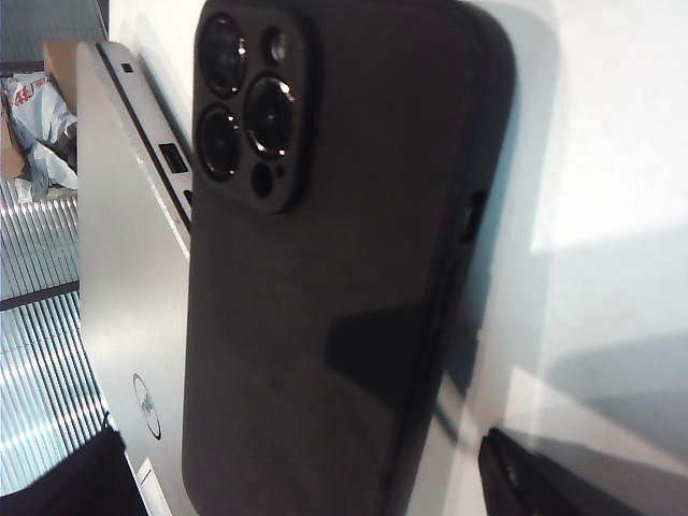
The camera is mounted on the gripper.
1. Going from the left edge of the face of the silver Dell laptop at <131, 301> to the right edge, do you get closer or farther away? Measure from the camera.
Closer
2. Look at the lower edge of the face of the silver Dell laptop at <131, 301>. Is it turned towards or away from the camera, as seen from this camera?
Away from the camera
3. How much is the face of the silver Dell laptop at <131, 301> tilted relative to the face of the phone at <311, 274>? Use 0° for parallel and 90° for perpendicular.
10°
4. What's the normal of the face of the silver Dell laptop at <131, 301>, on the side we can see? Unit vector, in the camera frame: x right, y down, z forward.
[-0.77, 0.27, -0.58]
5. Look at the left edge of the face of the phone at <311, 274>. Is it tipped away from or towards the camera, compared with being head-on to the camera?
Away from the camera
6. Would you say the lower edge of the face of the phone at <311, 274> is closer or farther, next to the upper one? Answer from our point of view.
Farther
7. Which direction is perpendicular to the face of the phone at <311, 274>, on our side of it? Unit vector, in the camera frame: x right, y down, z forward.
[-0.67, 0.20, -0.71]
